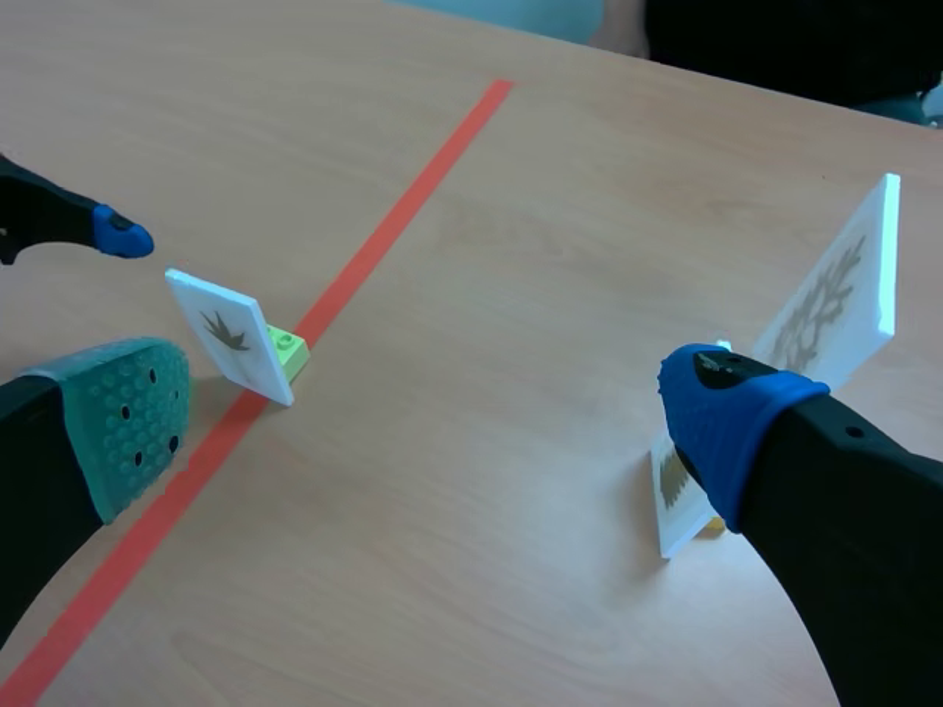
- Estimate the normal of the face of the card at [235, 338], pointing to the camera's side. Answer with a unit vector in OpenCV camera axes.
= (-0.40, 0.70, -0.59)
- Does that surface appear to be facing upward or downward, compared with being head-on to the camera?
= Down
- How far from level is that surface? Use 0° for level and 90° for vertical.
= 83 degrees
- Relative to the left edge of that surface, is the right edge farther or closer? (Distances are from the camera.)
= Closer
